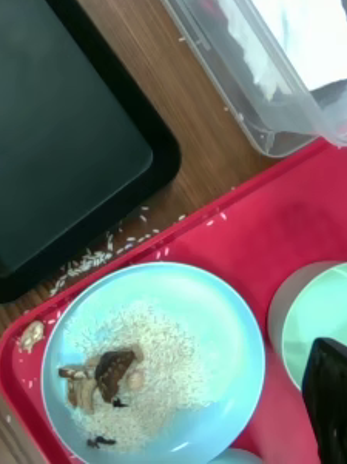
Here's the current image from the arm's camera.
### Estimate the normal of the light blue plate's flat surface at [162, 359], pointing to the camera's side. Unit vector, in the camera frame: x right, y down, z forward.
x=0.30, y=0.18, z=-0.94

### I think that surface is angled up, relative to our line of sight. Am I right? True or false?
false

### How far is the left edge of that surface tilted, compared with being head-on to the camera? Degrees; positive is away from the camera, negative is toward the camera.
-17

